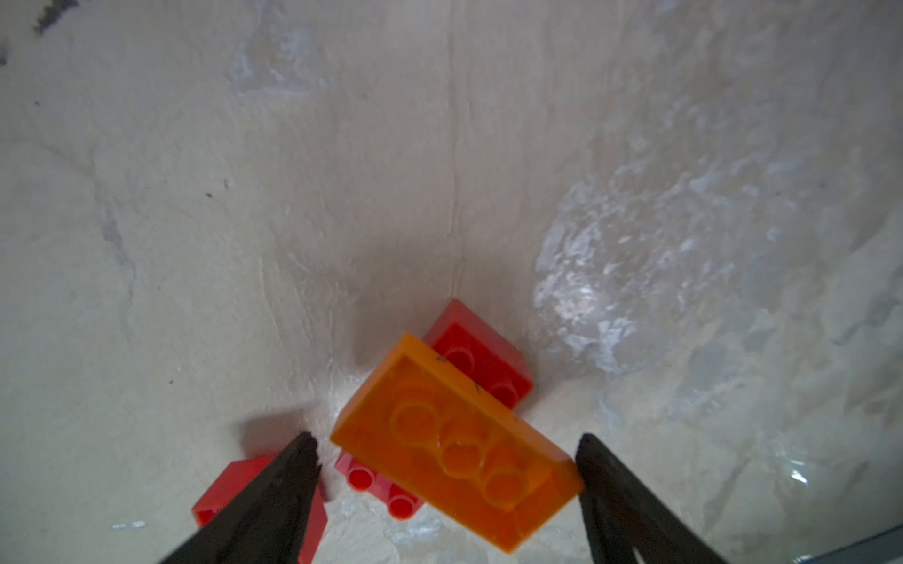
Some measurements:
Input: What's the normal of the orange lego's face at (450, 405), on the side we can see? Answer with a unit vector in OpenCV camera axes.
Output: (-0.04, 0.23, -0.97)
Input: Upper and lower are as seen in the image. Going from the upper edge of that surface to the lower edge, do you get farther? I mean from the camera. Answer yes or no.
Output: Yes
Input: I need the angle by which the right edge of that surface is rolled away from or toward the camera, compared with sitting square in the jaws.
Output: 4° toward
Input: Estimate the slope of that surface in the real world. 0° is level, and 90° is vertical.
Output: 2°
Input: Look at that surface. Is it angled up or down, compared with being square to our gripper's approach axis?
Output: Up
